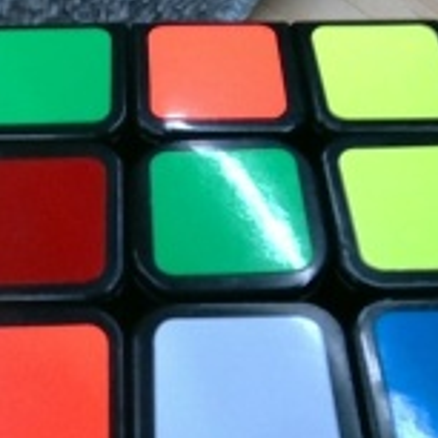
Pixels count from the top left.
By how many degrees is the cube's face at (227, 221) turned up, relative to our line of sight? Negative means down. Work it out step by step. Normal (right, down, forward): [0.10, -0.59, -0.80]
Result: 36
